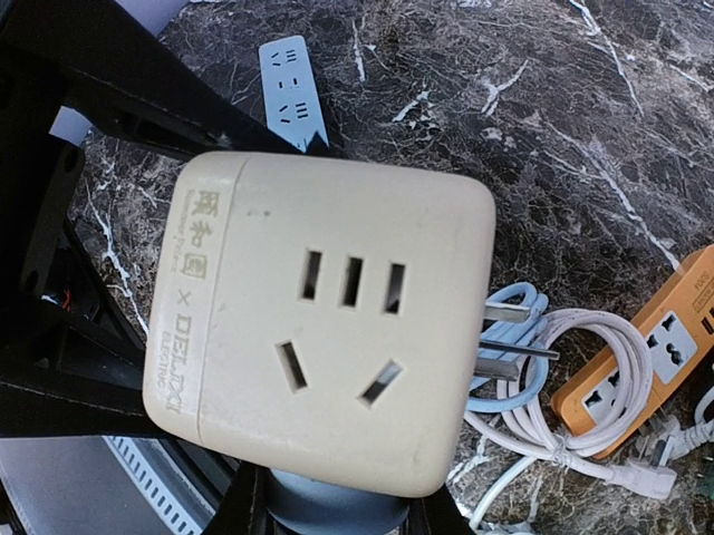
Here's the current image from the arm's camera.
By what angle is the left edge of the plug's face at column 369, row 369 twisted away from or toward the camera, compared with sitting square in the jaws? away by 8°
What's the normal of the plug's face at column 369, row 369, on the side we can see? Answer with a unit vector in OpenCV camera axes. (-0.11, -0.09, -0.99)
